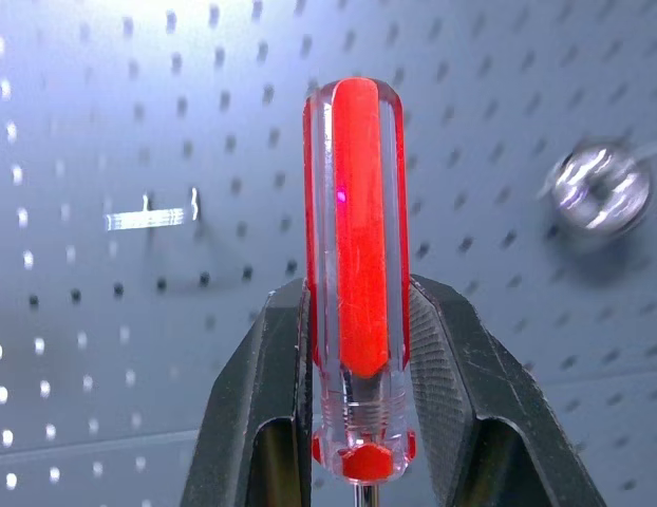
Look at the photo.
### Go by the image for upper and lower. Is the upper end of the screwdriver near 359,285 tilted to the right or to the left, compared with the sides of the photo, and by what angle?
3° left.

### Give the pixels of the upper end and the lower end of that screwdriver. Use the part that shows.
347,78 and 370,506

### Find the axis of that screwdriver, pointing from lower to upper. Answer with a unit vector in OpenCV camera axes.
x=-0.06, y=-1.00, z=-0.02

